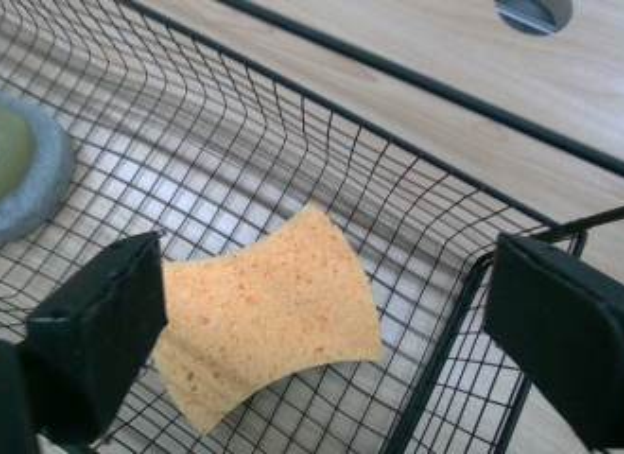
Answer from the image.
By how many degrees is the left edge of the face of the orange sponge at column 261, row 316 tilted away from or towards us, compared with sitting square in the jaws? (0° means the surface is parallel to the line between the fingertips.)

0°

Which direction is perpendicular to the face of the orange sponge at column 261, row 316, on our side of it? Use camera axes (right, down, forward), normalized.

[0.06, -0.28, -0.96]

